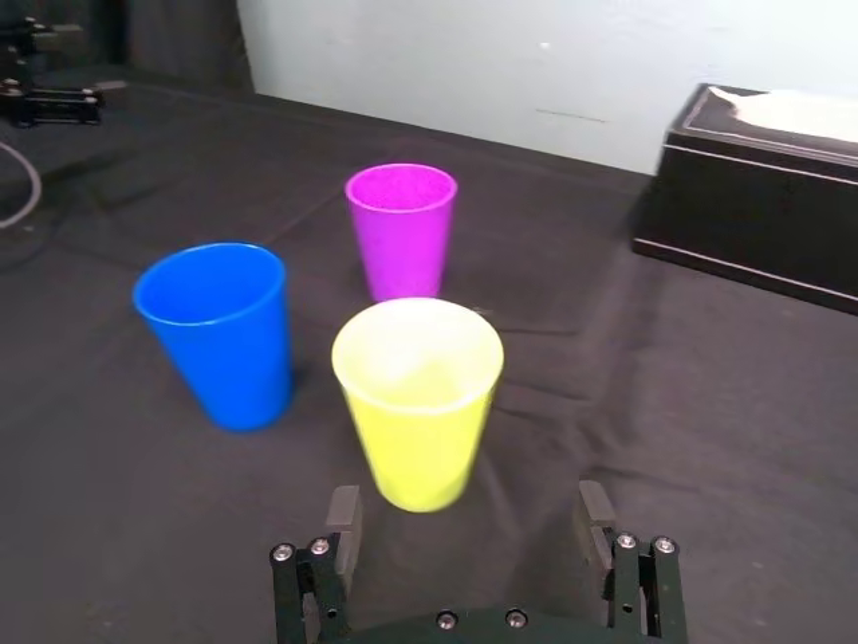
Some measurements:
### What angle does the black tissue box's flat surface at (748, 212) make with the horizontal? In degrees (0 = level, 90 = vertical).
89°

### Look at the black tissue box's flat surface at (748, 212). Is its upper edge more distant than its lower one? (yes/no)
No

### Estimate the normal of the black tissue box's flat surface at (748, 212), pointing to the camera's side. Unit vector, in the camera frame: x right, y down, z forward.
(-0.52, 0.56, -0.64)

